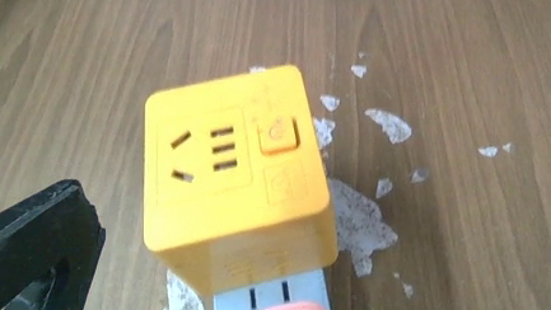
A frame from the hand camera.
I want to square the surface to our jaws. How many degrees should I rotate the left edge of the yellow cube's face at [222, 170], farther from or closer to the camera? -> Turn it 2 deg closer to the camera
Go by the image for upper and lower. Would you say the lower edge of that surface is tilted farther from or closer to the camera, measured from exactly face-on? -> Closer to the camera
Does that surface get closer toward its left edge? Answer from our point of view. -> No
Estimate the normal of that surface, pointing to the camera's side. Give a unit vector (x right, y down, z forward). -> [-0.14, -0.44, -0.89]
